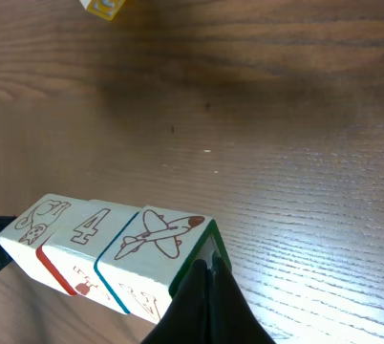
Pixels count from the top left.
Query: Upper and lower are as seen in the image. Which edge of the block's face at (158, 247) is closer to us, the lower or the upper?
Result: the lower edge
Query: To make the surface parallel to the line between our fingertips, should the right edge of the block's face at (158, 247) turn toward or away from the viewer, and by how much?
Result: turn it away from the viewer by 13°
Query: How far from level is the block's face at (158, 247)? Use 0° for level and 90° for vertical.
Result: 57°
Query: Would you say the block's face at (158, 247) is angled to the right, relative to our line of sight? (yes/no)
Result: no
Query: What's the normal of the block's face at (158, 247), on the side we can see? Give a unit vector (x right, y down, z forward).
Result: x=-0.24, y=-0.80, z=-0.55
